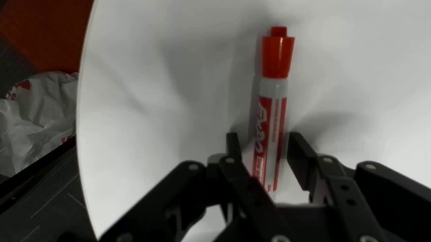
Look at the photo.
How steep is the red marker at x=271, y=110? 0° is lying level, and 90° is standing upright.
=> 2°
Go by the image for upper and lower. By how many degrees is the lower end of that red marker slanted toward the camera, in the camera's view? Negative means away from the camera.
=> -21
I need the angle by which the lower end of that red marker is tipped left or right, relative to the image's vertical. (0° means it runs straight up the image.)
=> 5° left
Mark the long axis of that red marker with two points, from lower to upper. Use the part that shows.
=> x=264, y=191 and x=279, y=26
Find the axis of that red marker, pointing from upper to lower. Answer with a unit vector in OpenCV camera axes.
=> x=0.00, y=0.93, z=0.37
